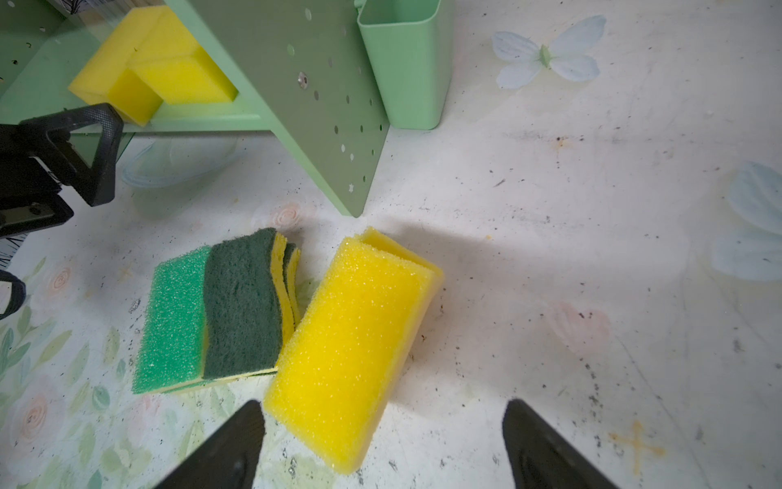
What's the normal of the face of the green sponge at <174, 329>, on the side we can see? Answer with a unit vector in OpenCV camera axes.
(-0.28, -0.40, -0.87)

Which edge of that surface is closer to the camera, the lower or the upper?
Lower

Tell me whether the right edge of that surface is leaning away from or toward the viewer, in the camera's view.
Toward

